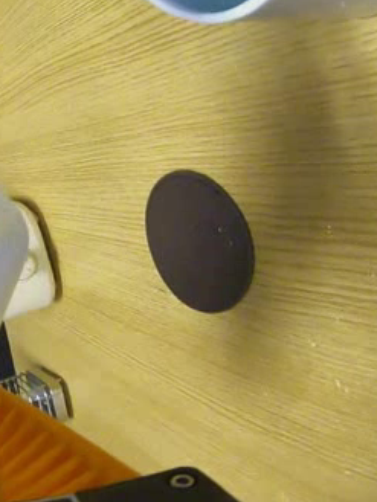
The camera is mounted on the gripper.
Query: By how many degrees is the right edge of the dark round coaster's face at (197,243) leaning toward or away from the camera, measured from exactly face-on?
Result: 48° toward the camera.
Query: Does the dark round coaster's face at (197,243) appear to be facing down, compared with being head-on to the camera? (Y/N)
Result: Y
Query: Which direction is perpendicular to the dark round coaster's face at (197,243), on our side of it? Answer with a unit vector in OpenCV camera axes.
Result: [-0.72, 0.30, -0.63]
